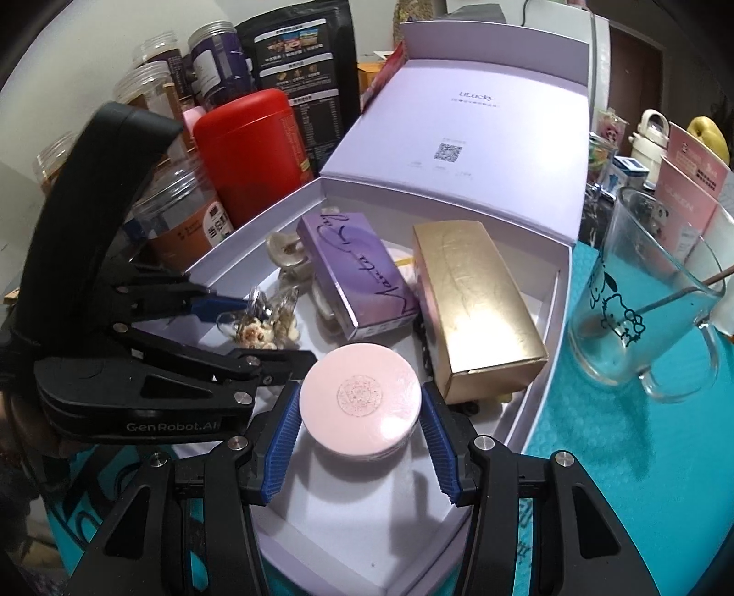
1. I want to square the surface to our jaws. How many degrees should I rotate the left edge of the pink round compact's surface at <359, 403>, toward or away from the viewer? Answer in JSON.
{"turn": "toward", "degrees": 7}
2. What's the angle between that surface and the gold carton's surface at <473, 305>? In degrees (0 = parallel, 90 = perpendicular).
2°.
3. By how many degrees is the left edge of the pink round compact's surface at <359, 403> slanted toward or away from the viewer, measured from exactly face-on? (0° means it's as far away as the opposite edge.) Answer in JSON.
{"direction": "away", "degrees": 8}
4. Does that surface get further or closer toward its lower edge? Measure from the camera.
Closer.
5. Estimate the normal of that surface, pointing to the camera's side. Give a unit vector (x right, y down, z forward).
x=-0.10, y=-0.65, z=-0.75
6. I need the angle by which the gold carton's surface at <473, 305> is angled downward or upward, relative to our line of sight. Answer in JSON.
{"direction": "up", "degrees": 41}
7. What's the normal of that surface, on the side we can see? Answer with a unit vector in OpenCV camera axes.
x=-0.13, y=-0.66, z=-0.74
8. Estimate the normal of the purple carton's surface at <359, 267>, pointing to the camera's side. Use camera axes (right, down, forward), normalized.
x=0.37, y=-0.55, z=-0.75
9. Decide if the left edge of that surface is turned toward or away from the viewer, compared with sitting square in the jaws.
Toward.
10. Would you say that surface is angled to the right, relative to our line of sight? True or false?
True.
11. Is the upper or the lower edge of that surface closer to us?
The lower edge.
